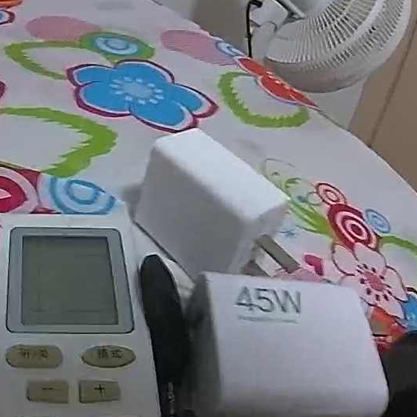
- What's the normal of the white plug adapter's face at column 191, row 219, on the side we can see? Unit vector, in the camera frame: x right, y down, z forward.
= [-0.63, 0.30, -0.71]
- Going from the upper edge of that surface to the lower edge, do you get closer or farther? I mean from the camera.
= Farther.
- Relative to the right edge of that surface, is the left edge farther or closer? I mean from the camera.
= Farther.
